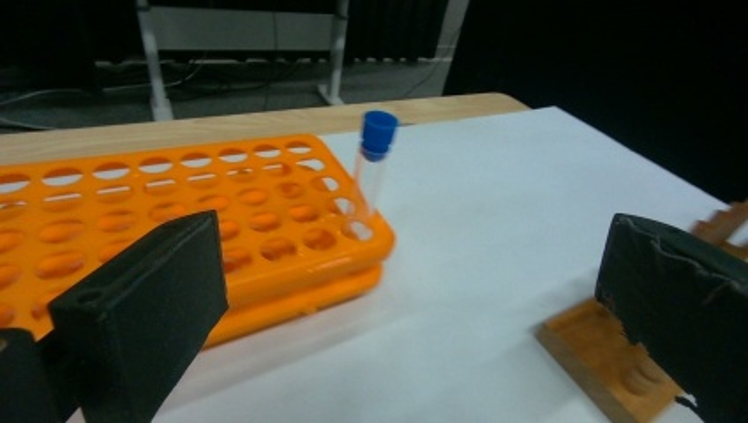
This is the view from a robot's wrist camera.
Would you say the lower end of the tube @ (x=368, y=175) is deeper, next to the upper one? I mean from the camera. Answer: yes
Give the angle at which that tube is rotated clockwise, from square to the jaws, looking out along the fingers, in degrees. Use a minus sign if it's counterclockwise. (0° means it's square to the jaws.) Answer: 11
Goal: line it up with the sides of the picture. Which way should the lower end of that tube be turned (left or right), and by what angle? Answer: turn it right by 12°
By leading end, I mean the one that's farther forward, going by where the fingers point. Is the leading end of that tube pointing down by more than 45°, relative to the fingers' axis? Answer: yes
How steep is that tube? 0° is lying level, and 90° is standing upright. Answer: 86°
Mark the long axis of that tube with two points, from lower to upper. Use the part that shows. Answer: (x=355, y=238) and (x=381, y=111)
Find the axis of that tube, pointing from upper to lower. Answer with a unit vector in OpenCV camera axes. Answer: x=-0.17, y=0.71, z=0.68
